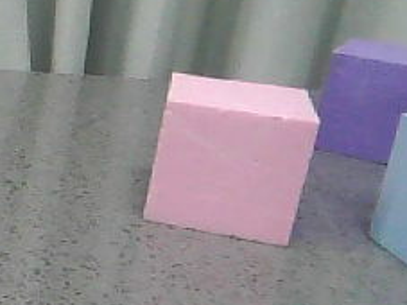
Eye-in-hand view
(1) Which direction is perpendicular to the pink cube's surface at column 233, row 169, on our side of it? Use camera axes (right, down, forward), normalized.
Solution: x=-0.02, y=0.30, z=-0.95
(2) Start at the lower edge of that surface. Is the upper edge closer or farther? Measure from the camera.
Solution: Closer.
